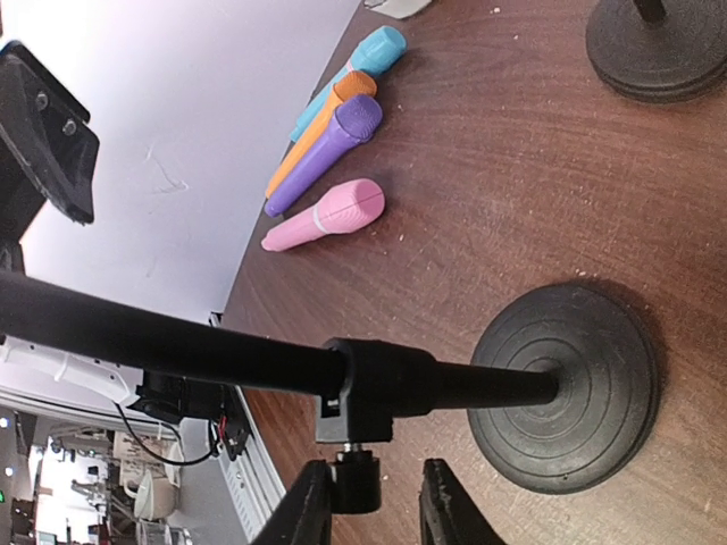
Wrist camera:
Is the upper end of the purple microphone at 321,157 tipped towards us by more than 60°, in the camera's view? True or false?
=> false
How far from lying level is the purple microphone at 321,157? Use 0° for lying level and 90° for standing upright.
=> 5°
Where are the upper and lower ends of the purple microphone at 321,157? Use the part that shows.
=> 375,100 and 269,215
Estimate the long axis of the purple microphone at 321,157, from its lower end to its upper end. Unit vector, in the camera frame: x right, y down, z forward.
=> (0.57, -0.32, -0.76)
